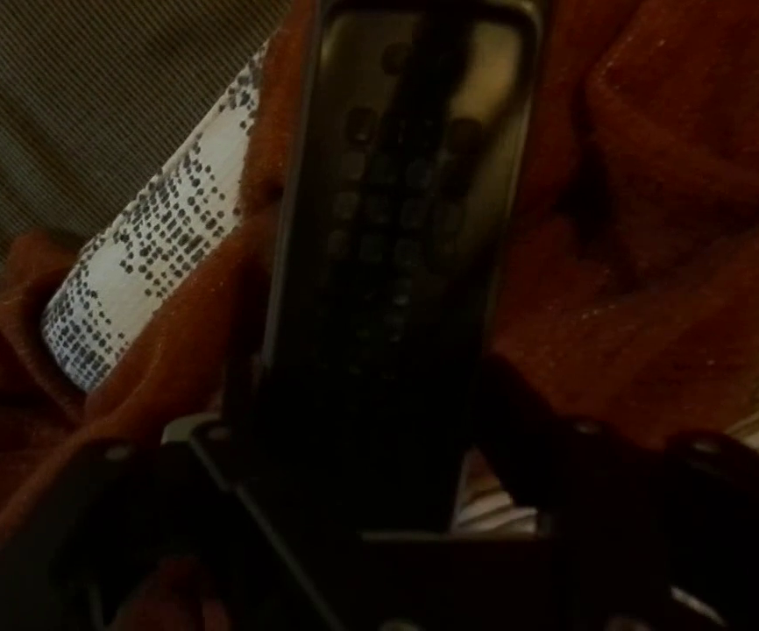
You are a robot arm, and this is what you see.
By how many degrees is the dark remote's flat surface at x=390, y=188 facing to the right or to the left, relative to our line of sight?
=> 6 degrees right
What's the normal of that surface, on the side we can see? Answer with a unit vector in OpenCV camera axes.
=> (0.08, 0.18, -0.98)
